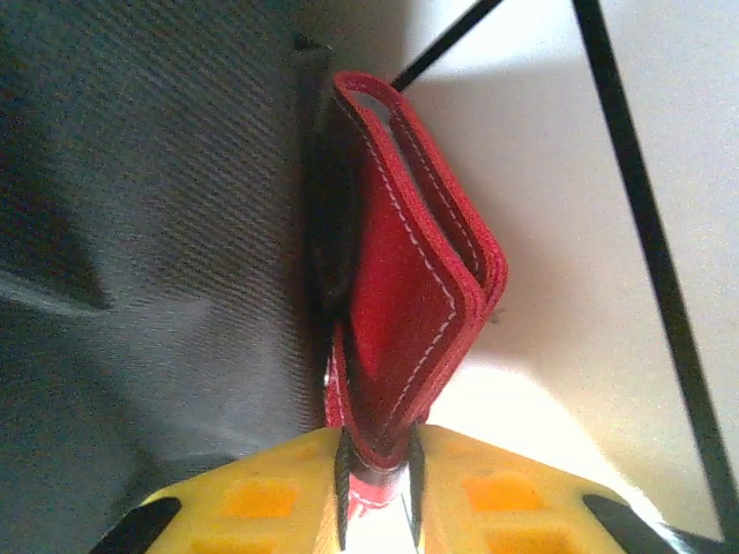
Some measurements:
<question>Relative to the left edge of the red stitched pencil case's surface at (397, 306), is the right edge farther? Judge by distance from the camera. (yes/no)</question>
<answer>No</answer>
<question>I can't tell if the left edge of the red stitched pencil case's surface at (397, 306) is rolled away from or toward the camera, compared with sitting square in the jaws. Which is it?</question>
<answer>Away from the camera</answer>
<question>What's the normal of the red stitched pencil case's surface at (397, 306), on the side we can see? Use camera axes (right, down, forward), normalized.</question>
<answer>(-0.79, 0.05, -0.61)</answer>
